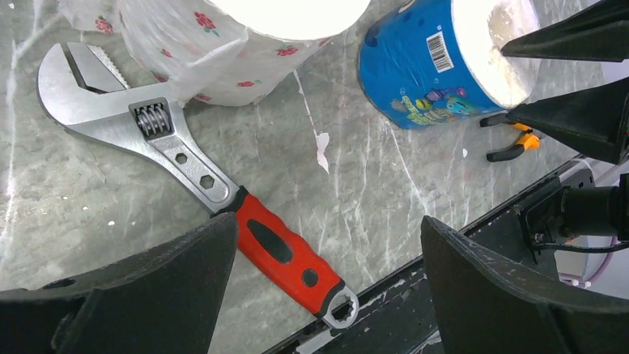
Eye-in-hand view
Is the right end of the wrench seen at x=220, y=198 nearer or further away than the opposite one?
further away
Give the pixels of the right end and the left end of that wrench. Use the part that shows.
x=355, y=319 and x=54, y=45
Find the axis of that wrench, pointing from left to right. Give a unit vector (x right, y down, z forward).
[0.66, 0.70, 0.26]
